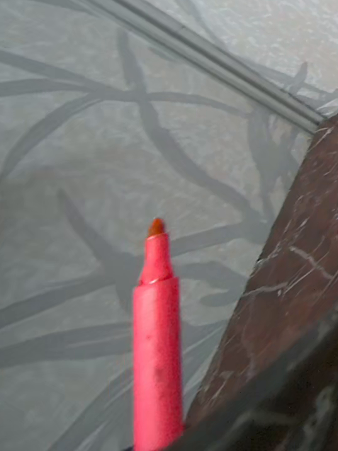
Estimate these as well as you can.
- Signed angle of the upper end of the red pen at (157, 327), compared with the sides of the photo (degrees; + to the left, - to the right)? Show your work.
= Ends: upper (155, 218); lower (159, 450)
Result: 1
